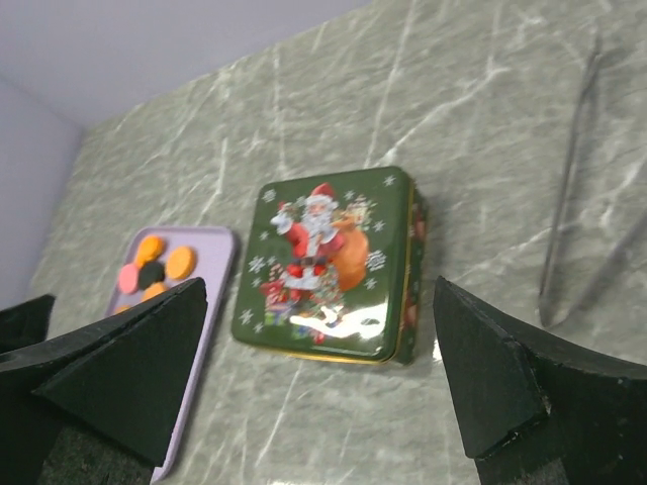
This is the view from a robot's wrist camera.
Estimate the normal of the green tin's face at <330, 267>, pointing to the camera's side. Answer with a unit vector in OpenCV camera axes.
[-0.51, -0.32, -0.80]
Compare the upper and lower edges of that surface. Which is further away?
the upper edge
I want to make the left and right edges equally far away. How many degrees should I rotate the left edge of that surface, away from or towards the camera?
turn it towards the camera by 31 deg
